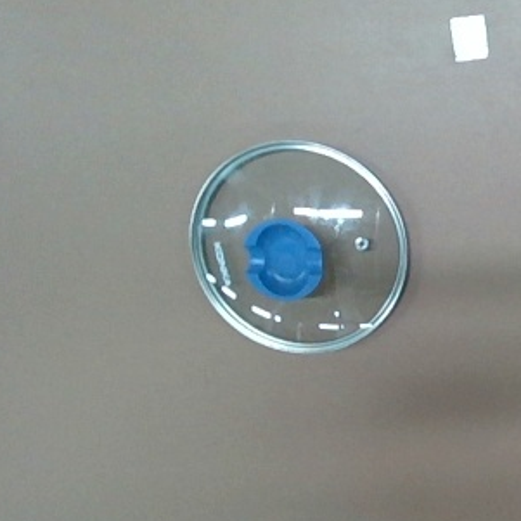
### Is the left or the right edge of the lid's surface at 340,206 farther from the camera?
the left edge

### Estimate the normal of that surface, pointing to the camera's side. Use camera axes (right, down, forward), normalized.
x=-0.33, y=0.19, z=-0.93

